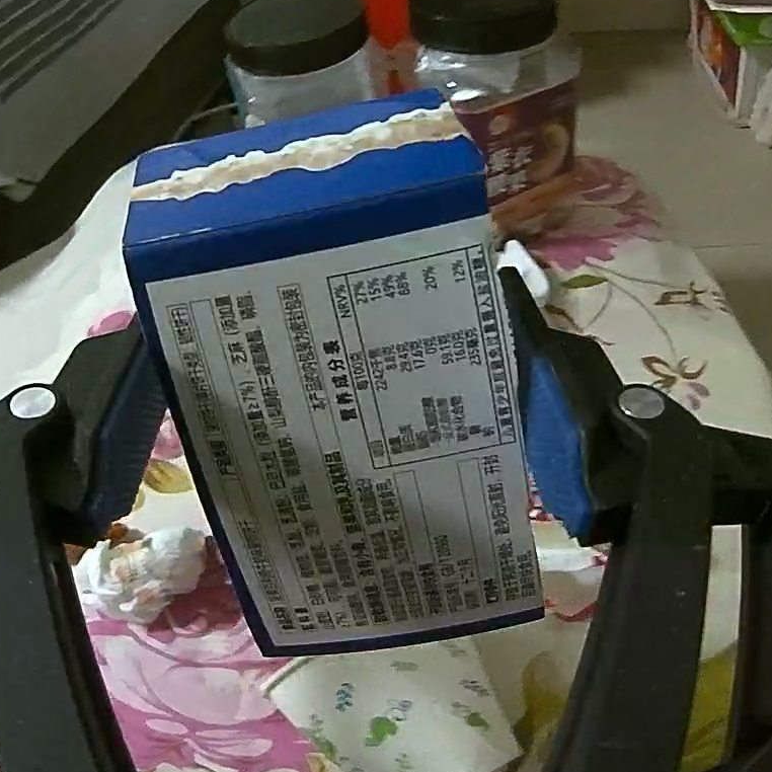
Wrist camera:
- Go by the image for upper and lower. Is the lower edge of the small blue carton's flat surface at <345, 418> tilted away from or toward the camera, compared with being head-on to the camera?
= Away from the camera.
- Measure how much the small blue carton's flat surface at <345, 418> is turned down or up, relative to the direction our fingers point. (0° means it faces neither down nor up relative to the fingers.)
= 14 degrees up.
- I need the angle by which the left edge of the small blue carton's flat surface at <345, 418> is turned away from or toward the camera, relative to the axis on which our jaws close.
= 0 degrees.
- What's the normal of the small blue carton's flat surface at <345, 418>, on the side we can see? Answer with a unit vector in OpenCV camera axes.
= x=0.06, y=0.41, z=-0.91
